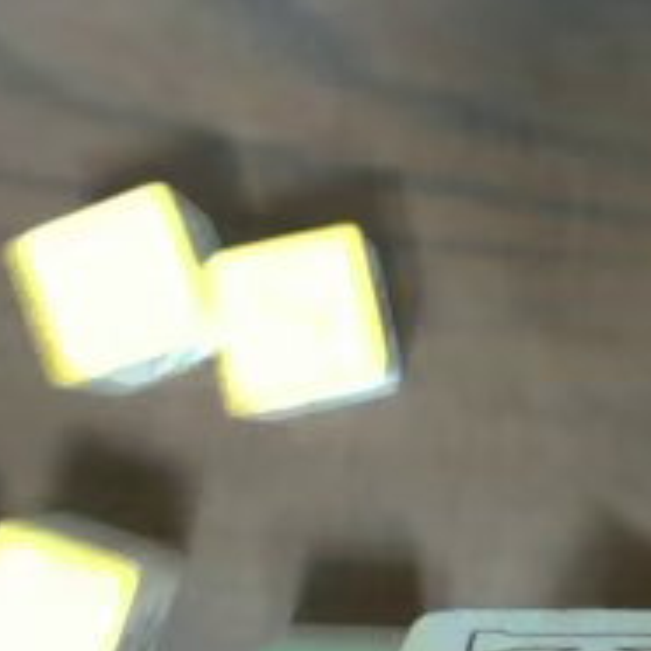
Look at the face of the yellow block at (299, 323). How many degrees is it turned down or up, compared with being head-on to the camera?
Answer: up by 7°
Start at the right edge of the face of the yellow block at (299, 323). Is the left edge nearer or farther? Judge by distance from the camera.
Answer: farther
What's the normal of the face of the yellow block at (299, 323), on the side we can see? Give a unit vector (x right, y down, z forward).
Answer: (-0.17, -0.11, -0.98)
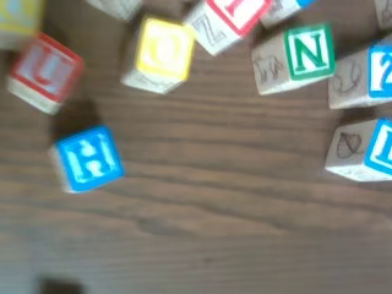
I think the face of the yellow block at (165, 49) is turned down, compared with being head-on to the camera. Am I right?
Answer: nope
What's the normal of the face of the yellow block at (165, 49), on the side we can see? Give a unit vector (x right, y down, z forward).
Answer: (0.44, -0.08, -0.90)
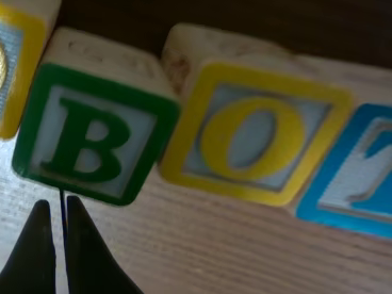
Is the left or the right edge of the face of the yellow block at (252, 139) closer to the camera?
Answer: left
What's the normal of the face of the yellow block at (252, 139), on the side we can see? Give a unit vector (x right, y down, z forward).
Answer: (0.22, 0.49, -0.84)
